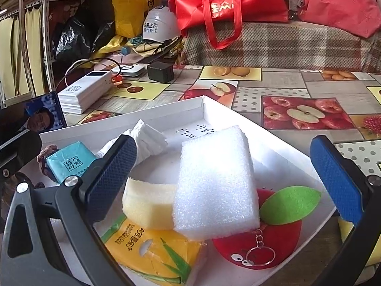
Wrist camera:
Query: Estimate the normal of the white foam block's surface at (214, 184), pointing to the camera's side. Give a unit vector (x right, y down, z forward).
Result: [-0.36, -0.70, -0.62]
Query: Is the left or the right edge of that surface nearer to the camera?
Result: The right edge.
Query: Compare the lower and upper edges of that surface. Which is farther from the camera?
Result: The upper edge.
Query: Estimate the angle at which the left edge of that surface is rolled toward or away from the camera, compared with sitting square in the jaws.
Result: 16° away from the camera.
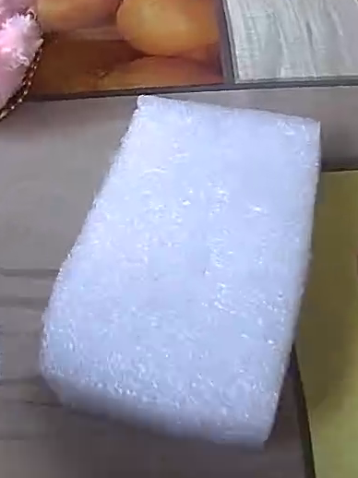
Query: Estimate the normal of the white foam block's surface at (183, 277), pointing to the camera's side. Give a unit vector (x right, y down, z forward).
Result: [-0.07, -0.56, -0.83]
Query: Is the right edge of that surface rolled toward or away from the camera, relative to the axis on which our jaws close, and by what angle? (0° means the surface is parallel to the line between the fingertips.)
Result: 2° toward the camera.
